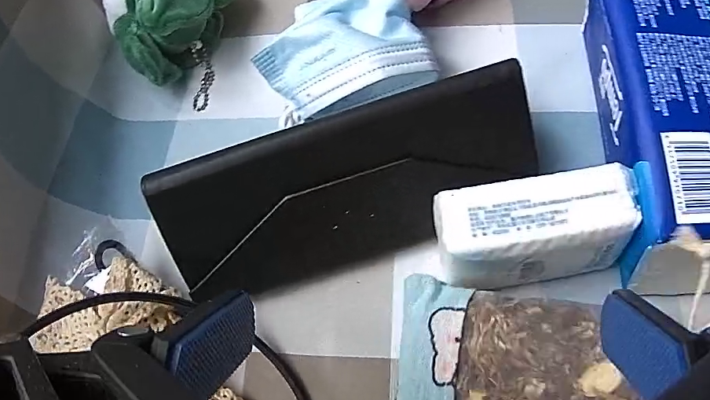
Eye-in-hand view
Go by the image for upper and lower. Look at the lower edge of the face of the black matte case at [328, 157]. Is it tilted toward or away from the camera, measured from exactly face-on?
Away.

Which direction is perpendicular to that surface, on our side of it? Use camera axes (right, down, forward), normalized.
(0.12, 0.36, -0.93)

